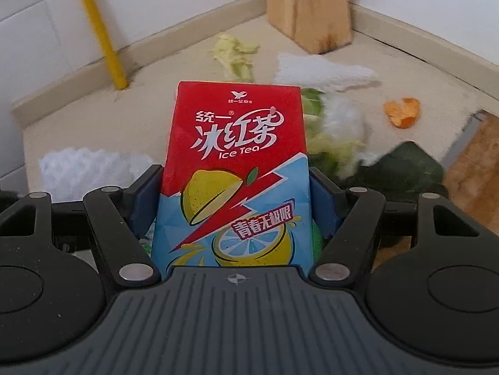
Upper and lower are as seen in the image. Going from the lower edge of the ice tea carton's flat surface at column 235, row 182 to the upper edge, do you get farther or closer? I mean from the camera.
Farther.

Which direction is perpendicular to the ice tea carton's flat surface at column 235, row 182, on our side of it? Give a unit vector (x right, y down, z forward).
(0.03, -0.39, -0.92)

